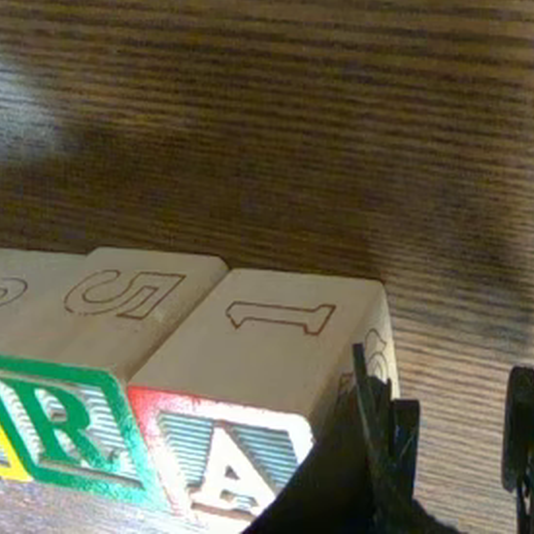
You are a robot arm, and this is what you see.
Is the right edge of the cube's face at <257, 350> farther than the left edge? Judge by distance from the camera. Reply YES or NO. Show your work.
Normal (right, down, forward): x=-0.21, y=-0.81, z=-0.55
Result: NO

